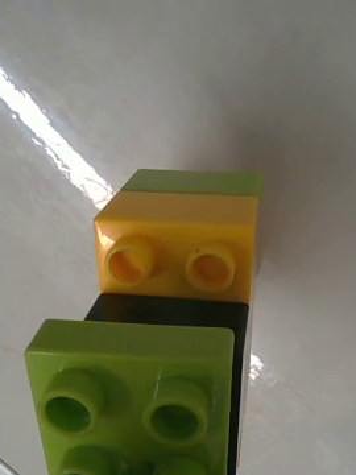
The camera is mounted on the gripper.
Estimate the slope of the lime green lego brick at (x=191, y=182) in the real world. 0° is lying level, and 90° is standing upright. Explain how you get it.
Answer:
Ends: left (x=122, y=179); right (x=261, y=185)
Axis, right to left (right, down, forward): [-0.99, -0.05, 0.09]
Up: [-0.18, 0.37, -0.91]
Result: 4°
